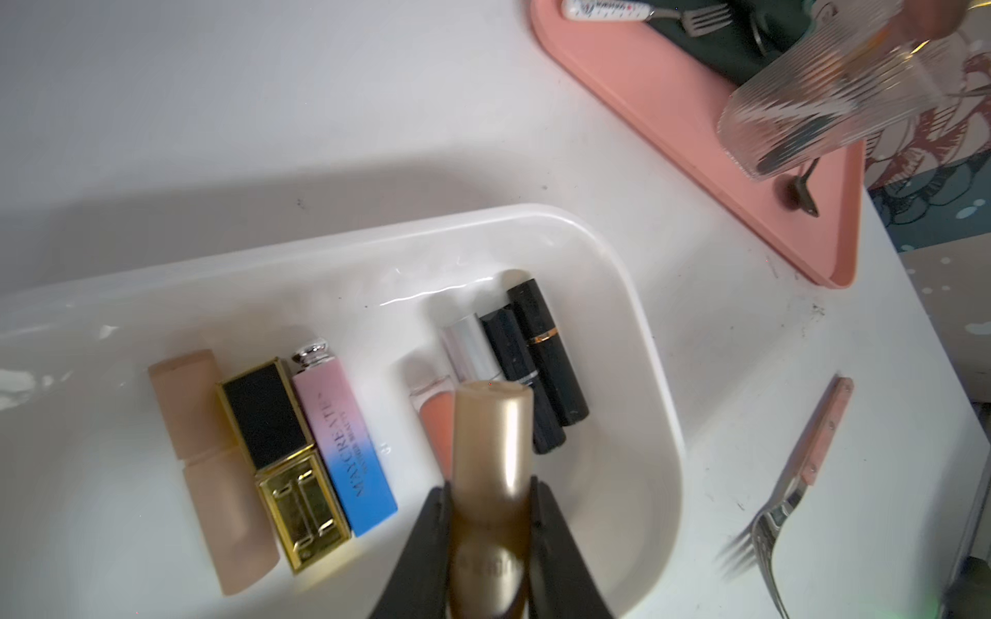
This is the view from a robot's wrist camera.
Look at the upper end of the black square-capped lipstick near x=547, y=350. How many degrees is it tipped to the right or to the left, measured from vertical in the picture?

left by 22°

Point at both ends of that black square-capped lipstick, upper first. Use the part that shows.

x=520, y=283 and x=576, y=422

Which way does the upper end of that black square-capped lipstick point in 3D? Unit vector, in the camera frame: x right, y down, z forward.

x=-0.39, y=-0.92, z=0.01

